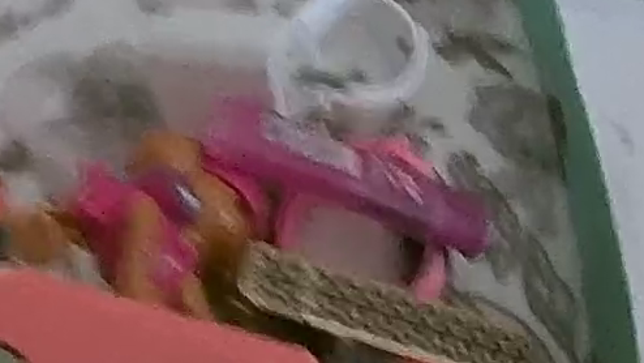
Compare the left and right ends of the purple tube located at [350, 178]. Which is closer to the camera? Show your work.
Ends: right [490, 237]; left [207, 124]
Axis, left to right (right, down, forward): x=0.92, y=0.35, z=0.20
Result: The left end

